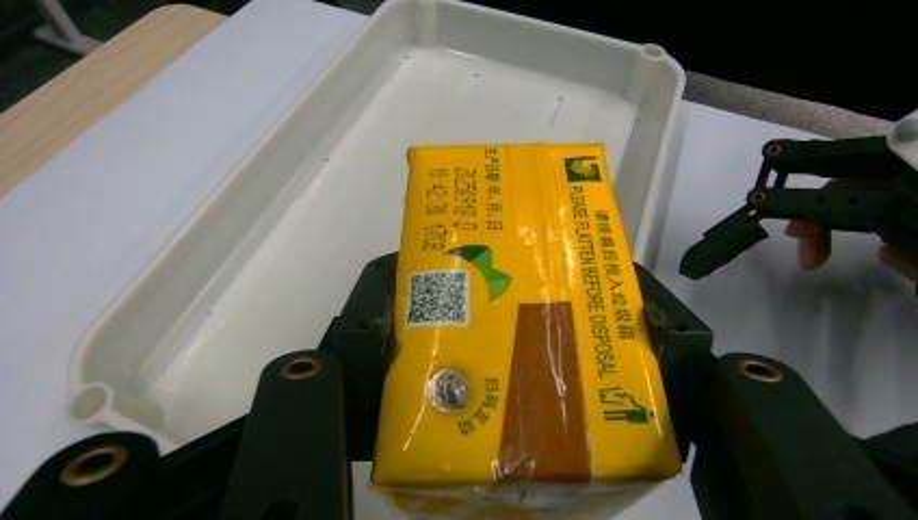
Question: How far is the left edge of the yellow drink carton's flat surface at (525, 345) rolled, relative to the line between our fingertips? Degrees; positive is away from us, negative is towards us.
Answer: -1

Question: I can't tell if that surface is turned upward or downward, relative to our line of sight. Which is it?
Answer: upward

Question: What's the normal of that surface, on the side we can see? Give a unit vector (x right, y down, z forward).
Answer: [0.02, -0.52, -0.85]

